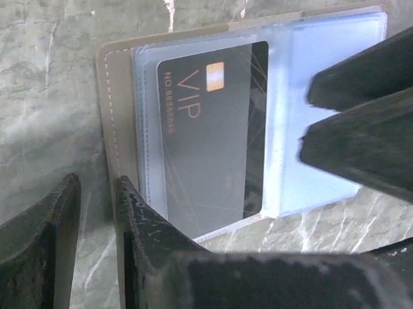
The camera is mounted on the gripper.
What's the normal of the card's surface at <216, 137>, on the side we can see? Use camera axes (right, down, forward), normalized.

[0.56, 0.29, -0.78]

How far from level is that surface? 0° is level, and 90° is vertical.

1 degree

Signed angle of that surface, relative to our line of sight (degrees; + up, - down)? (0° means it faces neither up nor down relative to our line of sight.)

-18

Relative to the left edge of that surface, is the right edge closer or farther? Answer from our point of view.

farther

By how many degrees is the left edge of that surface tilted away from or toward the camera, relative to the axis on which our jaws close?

toward by 20 degrees

